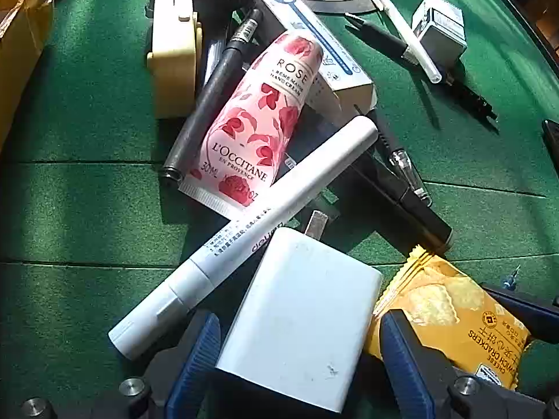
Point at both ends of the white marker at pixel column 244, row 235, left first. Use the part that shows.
column 116, row 349 and column 375, row 124
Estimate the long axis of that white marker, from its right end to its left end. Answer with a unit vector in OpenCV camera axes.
(-0.73, 0.63, -0.29)
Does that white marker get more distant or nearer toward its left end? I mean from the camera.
Nearer.
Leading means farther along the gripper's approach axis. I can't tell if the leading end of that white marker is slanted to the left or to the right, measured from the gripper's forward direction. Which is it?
Right.
